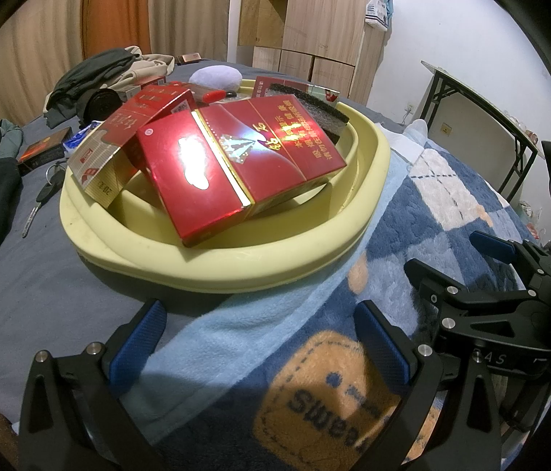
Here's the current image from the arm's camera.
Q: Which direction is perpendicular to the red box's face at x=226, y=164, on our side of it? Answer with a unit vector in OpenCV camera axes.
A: x=0.33, y=-0.30, z=-0.90
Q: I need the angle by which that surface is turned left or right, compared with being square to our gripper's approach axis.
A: right by 17 degrees
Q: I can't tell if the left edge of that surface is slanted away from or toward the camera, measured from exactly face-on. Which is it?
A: toward the camera
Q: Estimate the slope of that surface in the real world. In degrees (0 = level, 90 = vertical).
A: 23 degrees
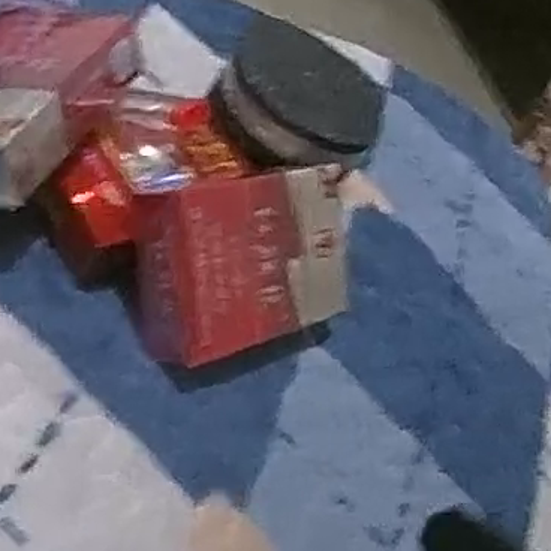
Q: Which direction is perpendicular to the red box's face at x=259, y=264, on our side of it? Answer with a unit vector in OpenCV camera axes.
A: x=0.75, y=0.00, z=-0.66
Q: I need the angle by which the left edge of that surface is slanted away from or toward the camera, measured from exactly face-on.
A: toward the camera by 48 degrees
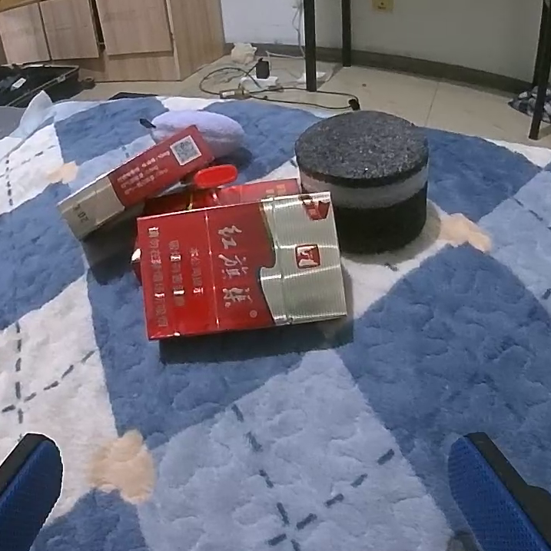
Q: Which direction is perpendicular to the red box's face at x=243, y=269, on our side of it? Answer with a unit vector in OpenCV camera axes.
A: x=-0.05, y=-0.08, z=-1.00
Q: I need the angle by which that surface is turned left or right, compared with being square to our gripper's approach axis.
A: left by 7 degrees
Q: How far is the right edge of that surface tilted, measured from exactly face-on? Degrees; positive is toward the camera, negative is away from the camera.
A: 7
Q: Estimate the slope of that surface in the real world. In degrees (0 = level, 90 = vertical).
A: 41 degrees
